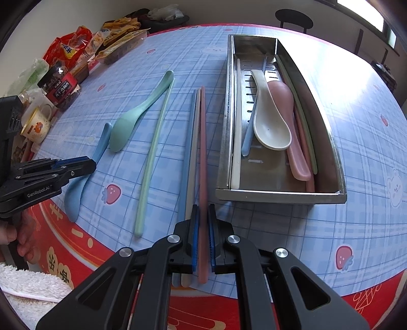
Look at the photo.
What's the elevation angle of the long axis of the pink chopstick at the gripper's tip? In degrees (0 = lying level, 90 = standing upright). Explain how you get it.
Ends: upper <202, 86>; lower <203, 283>
Axis, lower to upper (right, down, forward): [0.00, -0.90, 0.43]
Up: [-0.17, -0.42, -0.89]
Result: 0°.
